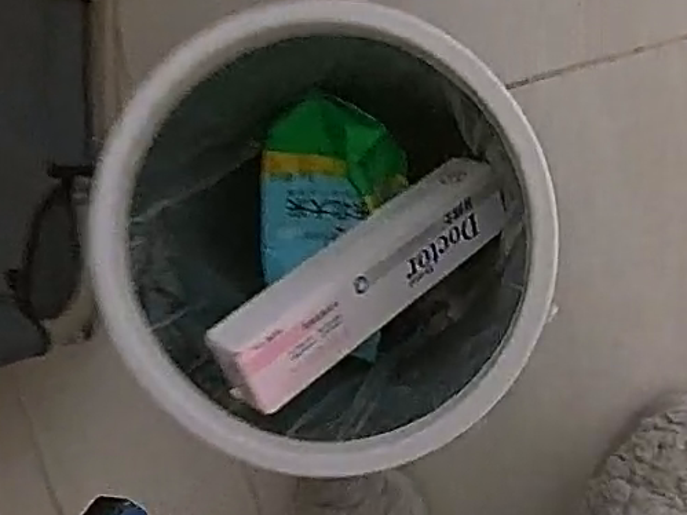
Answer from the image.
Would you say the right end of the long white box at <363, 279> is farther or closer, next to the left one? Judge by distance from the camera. Farther.
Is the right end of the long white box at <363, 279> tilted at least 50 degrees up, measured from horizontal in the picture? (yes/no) No.
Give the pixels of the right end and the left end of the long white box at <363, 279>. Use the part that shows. <499, 175> and <228, 384>
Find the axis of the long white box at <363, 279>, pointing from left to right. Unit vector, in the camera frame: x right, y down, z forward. (0.74, -0.55, 0.37)
